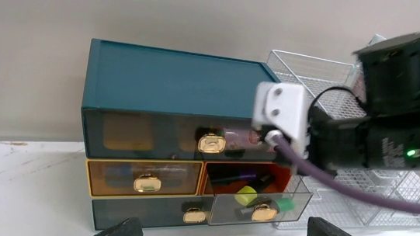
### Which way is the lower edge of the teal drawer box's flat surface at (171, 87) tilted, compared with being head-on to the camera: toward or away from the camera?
toward

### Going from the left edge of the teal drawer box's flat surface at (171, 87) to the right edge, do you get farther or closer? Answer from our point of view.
farther

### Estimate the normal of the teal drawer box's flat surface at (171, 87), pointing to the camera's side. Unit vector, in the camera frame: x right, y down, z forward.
[0.19, -0.85, -0.48]

